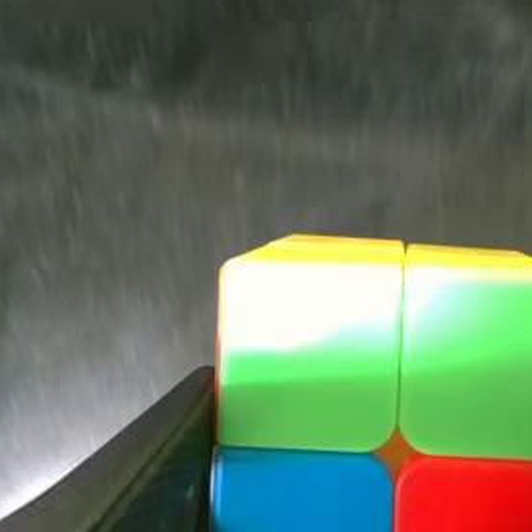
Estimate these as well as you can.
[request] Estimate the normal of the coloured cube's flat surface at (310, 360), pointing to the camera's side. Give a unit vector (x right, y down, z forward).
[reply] (-0.24, 0.06, -0.97)
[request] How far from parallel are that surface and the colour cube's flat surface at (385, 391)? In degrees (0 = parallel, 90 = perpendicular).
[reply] 1 degree
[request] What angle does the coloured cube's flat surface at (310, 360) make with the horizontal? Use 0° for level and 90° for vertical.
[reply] 10 degrees
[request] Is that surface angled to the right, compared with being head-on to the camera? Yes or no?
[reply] No
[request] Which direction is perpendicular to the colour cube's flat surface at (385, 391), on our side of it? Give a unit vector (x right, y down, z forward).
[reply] (-0.22, 0.05, -0.97)
